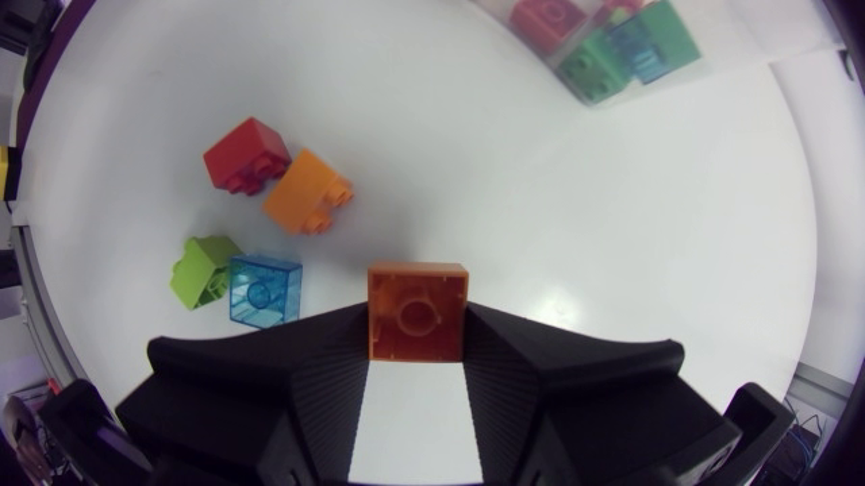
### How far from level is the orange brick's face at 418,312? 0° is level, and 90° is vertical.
3°.

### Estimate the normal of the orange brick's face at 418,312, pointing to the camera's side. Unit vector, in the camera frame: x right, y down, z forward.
(0.02, 0.04, -1.00)

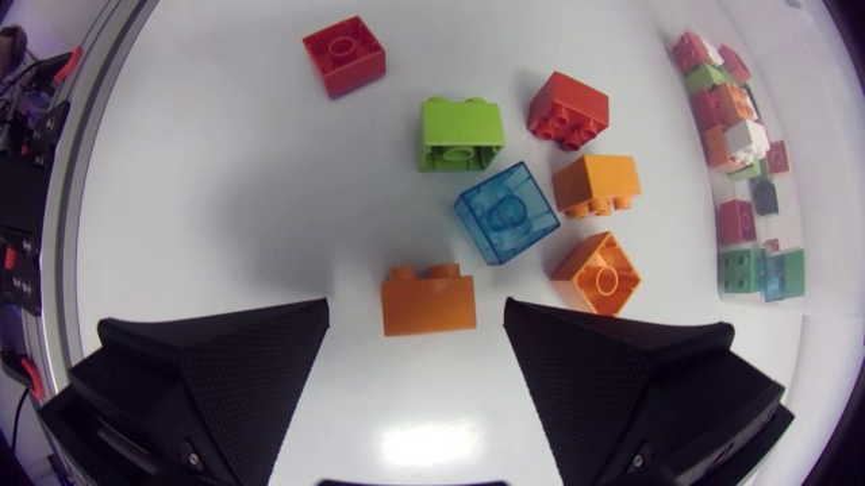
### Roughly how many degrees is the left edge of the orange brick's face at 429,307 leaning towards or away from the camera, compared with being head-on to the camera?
4° towards.

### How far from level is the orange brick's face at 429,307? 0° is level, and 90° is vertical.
2°.

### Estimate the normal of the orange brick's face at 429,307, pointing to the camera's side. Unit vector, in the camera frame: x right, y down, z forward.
(0.07, -0.10, -0.99)

